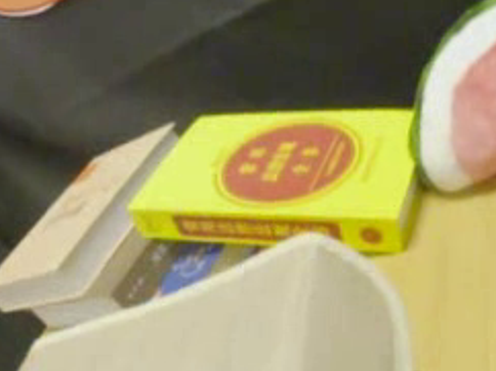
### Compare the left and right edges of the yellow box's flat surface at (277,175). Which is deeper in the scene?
the left edge

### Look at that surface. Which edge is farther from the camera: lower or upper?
the upper edge

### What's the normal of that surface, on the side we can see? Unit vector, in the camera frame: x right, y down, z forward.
(-0.32, -0.73, -0.61)

